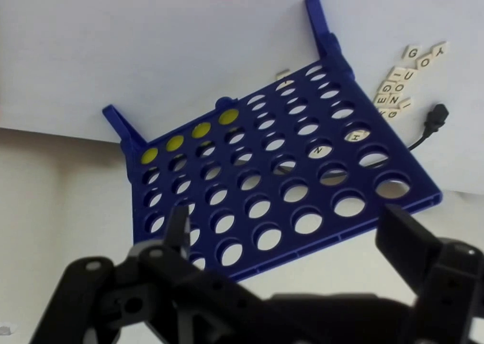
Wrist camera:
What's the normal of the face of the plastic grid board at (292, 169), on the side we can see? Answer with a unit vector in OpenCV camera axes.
x=-0.37, y=-0.53, z=-0.76
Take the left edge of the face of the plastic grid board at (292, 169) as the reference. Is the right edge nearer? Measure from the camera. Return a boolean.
true
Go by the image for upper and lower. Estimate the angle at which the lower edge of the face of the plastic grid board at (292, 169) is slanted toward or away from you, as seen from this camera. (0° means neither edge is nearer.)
toward by 34°
